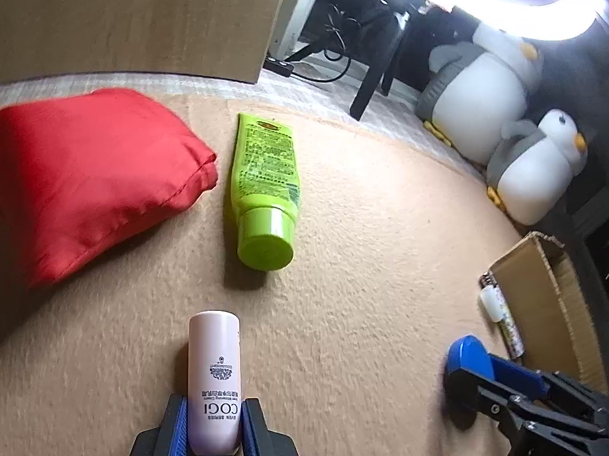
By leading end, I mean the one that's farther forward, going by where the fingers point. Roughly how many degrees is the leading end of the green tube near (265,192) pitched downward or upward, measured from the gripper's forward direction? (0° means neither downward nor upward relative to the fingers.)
43° up
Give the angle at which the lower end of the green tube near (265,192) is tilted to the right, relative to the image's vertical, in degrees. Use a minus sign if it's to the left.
1
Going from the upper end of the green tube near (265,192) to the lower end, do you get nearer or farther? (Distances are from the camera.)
nearer
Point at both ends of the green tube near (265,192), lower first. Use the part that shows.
(265,272) and (262,113)
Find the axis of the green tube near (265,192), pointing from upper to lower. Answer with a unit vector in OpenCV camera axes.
(0.07, 0.66, -0.75)
